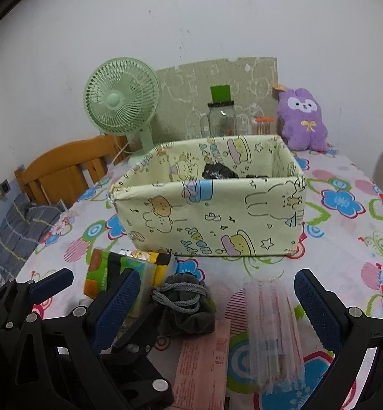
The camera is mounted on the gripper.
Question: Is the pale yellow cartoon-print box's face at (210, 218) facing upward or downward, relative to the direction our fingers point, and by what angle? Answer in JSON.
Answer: {"direction": "down", "degrees": 24}

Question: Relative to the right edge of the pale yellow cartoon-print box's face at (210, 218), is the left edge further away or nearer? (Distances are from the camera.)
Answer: Further away

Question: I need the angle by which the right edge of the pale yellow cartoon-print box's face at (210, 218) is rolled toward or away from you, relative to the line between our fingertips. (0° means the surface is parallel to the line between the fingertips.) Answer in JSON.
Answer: {"direction": "toward", "degrees": 5}

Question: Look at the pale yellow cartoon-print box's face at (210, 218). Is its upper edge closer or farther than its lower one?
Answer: Closer

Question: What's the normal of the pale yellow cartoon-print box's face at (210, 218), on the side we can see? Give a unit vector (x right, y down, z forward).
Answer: [-0.19, 0.57, -0.80]

